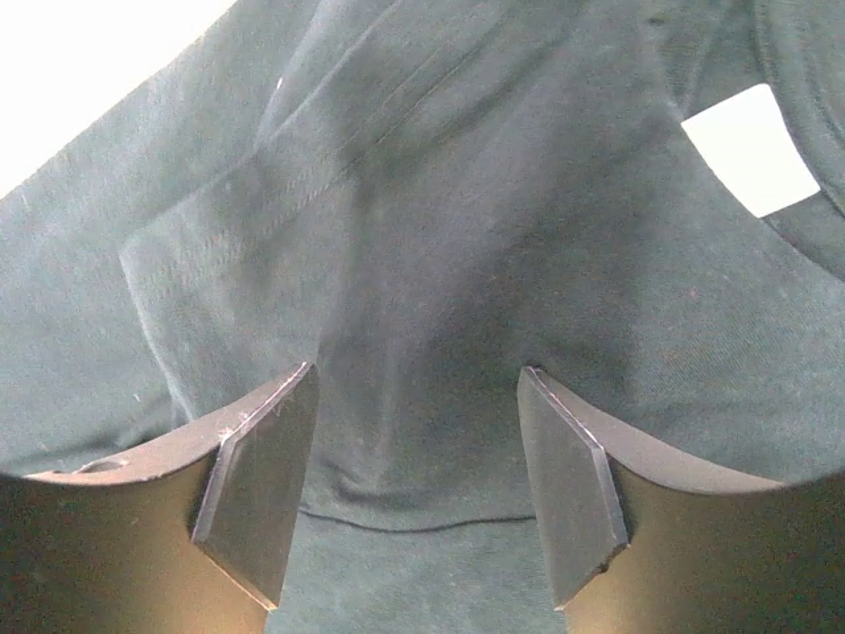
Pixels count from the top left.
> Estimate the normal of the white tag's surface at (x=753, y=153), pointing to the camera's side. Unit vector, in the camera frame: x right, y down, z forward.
[-0.20, 0.07, -0.98]
